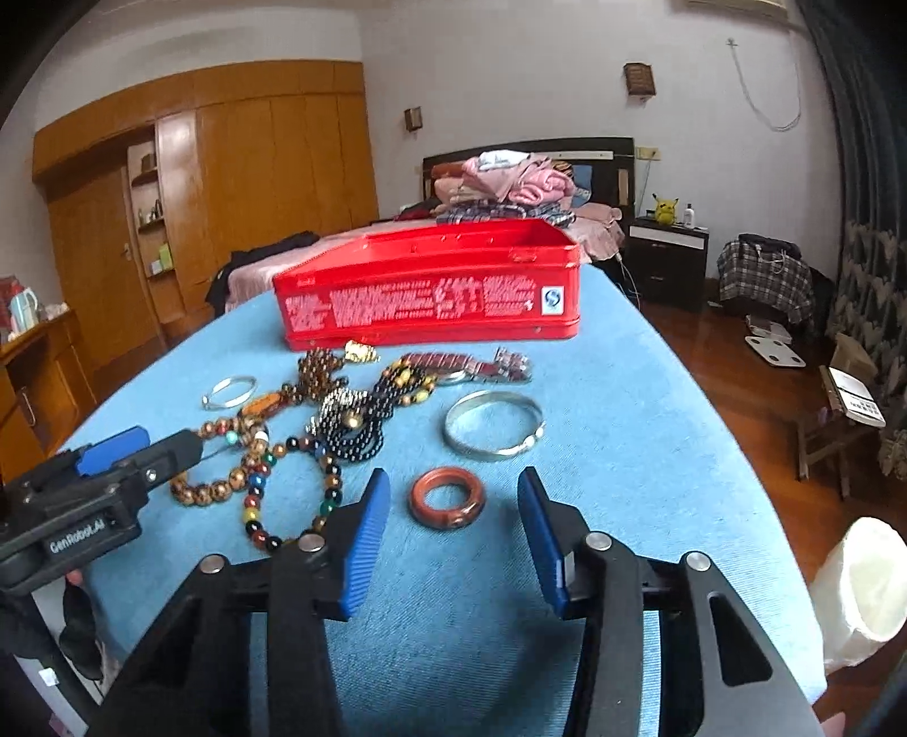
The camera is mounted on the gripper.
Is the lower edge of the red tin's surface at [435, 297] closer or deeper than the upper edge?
deeper
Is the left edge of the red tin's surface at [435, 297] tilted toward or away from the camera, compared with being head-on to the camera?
away
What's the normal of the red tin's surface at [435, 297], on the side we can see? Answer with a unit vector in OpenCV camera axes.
x=-0.13, y=0.48, z=-0.87
